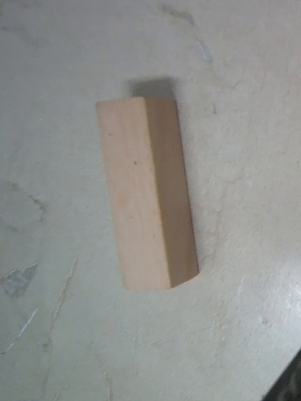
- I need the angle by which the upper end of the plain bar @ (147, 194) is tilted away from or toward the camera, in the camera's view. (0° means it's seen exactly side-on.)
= 4° toward
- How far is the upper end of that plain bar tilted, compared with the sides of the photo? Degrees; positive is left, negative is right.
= 8
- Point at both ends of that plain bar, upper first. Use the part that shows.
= (134, 95) and (160, 291)
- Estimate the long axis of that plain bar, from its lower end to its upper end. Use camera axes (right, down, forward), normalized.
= (-0.12, -0.99, -0.08)
